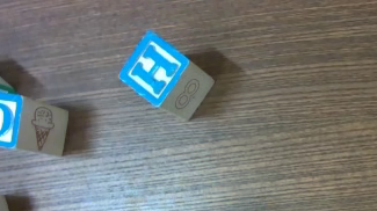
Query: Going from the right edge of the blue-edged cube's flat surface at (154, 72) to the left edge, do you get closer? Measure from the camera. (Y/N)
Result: N
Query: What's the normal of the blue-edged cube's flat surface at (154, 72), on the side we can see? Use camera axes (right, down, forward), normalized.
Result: [-0.46, -0.23, -0.86]
